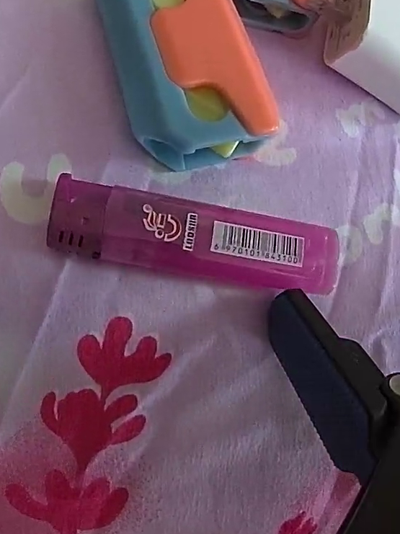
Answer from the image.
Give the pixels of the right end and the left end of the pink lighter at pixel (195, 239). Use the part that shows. (340, 263) and (50, 210)
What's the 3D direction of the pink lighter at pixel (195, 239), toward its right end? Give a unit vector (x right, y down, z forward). (0.95, 0.17, 0.26)
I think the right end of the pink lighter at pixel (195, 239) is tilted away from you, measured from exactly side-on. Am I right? Yes.
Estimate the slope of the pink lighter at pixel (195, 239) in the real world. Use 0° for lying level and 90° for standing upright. 4 degrees.
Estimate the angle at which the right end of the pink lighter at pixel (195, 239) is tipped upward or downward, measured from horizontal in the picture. 11 degrees down.
